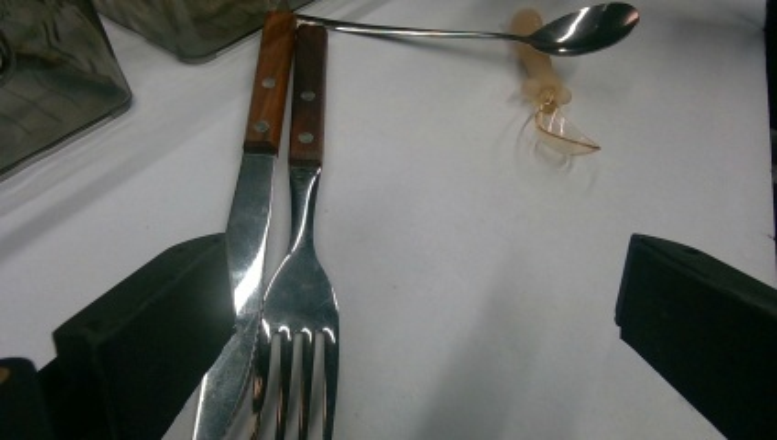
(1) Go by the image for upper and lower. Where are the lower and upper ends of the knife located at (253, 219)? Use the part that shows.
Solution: (228, 438) and (278, 8)
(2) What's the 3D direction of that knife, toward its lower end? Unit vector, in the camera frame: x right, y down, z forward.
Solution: x=0.08, y=0.85, z=-0.52
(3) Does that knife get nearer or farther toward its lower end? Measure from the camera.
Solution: nearer
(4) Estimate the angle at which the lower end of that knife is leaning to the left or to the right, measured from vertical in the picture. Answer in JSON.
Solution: {"direction": "left", "degrees": 7}
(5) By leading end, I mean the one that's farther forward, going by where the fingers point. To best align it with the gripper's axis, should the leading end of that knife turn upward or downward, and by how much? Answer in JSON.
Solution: {"turn": "down", "degrees": 41}
